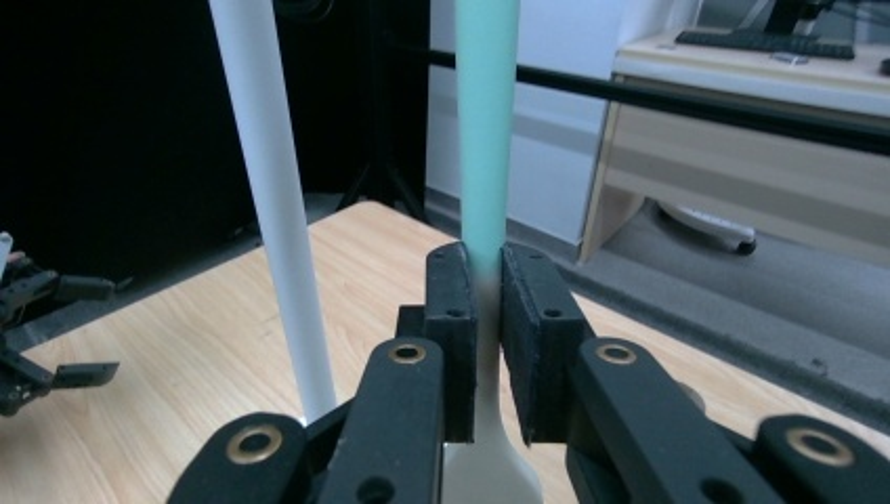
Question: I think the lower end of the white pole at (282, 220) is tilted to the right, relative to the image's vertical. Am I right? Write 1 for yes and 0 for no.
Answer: 1

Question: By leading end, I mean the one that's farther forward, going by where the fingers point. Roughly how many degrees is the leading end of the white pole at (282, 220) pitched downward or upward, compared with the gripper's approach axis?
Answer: Down by 73°

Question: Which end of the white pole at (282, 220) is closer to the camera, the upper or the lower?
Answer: Upper

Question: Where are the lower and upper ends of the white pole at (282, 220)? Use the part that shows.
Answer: (323, 417) and (237, 0)

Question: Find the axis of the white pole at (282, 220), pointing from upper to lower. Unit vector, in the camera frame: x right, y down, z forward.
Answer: x=-0.02, y=0.83, z=0.56

